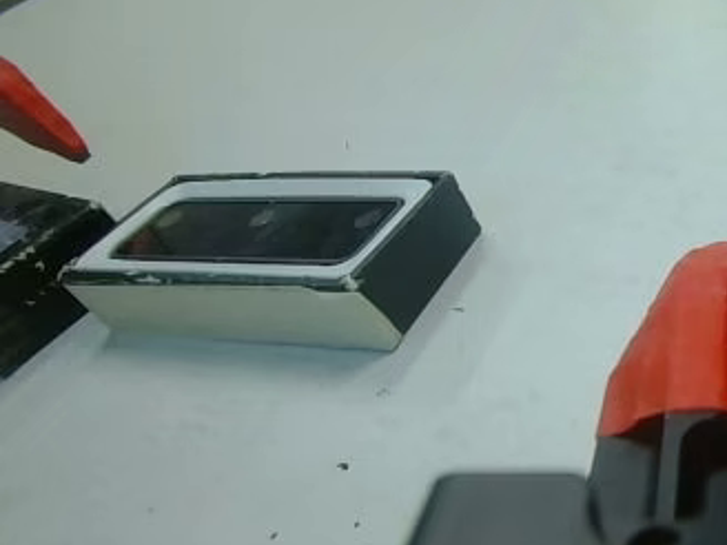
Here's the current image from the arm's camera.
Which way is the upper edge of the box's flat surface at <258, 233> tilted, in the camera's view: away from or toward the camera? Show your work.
Normal (right, down, forward): x=-0.47, y=-0.74, z=-0.48
Result: Away.
